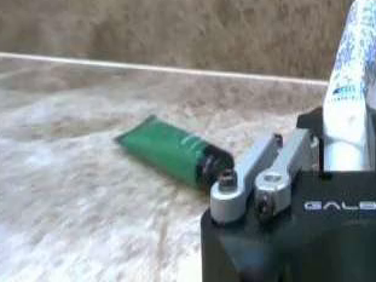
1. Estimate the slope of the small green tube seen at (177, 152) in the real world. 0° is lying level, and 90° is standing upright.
25°
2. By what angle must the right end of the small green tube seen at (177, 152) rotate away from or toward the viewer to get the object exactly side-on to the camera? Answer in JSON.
{"turn": "away", "degrees": 44}
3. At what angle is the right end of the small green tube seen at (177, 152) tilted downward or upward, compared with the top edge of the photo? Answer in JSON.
{"direction": "down", "degrees": 24}
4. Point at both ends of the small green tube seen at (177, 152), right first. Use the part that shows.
(230, 176) and (120, 127)
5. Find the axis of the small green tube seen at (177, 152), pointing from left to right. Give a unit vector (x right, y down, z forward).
(0.70, 0.25, -0.67)
